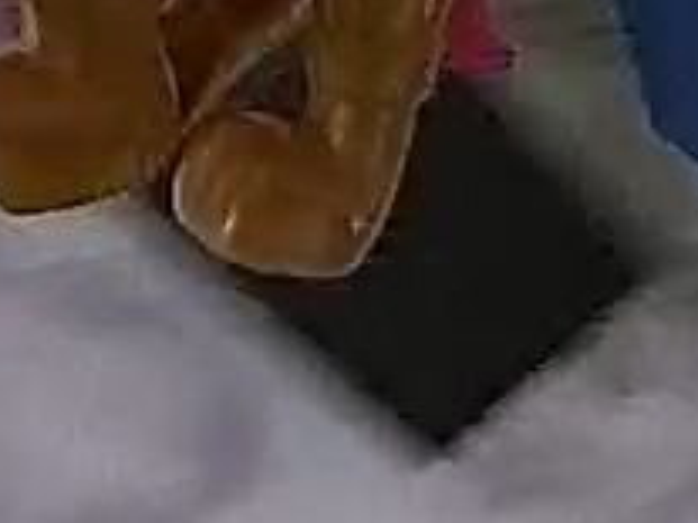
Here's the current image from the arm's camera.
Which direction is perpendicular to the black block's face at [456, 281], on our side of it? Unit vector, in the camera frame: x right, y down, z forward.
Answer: [0.22, 0.22, -0.95]
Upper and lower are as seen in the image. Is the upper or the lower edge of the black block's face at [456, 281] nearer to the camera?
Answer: upper
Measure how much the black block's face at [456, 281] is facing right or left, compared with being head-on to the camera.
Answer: right by 16°
